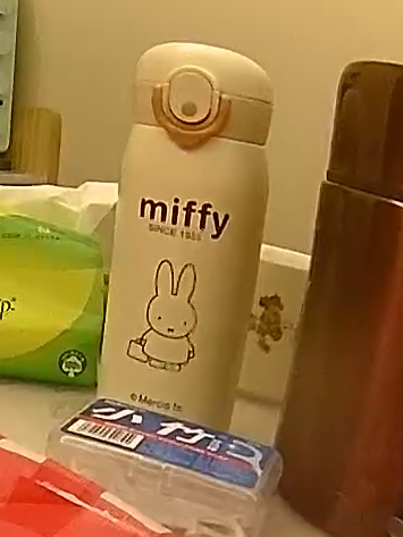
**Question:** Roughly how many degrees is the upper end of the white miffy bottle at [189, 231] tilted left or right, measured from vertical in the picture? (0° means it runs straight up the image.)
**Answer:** 7° right

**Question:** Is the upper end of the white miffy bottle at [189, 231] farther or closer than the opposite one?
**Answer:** closer

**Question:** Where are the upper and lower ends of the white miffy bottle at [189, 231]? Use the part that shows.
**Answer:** [207, 44] and [161, 419]

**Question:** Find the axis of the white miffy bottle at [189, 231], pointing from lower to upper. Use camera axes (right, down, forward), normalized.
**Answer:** x=0.17, y=-0.97, z=-0.18

